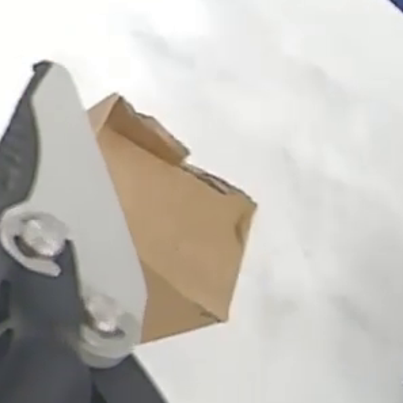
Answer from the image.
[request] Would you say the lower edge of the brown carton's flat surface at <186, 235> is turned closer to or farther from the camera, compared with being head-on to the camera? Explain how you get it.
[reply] Normal (right, down, forward): (0.73, -0.23, -0.64)
Result: closer
